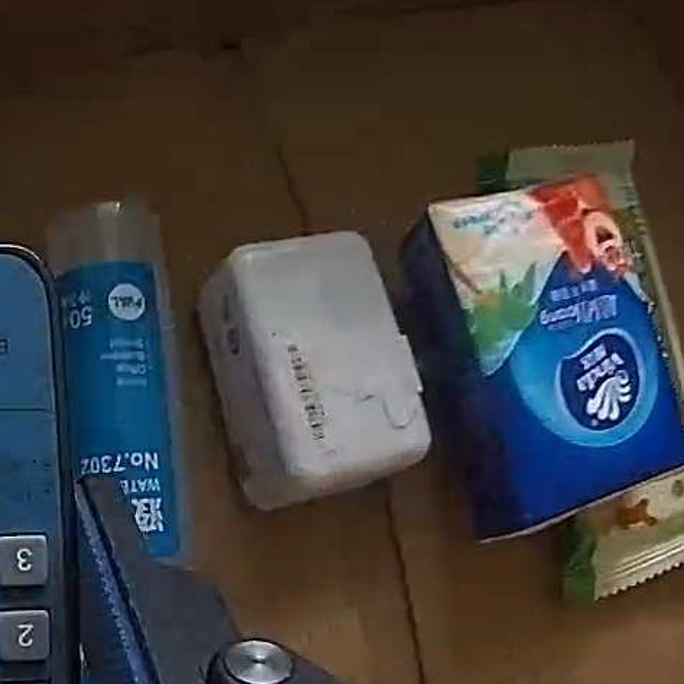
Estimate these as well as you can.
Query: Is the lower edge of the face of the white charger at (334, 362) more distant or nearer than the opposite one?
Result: nearer
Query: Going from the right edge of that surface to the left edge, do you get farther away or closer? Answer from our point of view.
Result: closer
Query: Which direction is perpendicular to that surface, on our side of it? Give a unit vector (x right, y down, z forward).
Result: x=0.46, y=-0.35, z=-0.82
